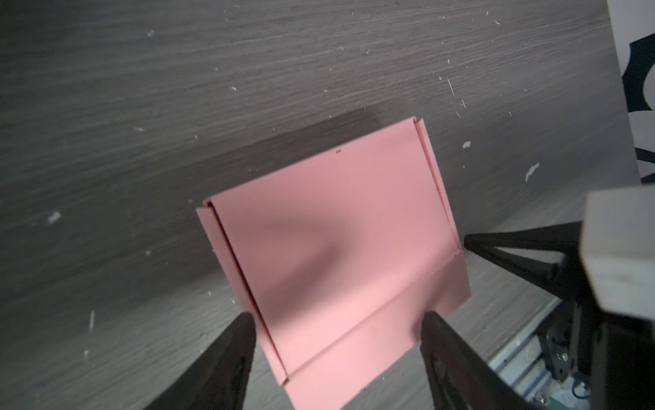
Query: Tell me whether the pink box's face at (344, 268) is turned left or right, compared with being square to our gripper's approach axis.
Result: Right
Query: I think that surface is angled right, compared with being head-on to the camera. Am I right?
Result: Yes
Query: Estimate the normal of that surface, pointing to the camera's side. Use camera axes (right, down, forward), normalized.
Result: x=0.34, y=0.01, z=-0.94
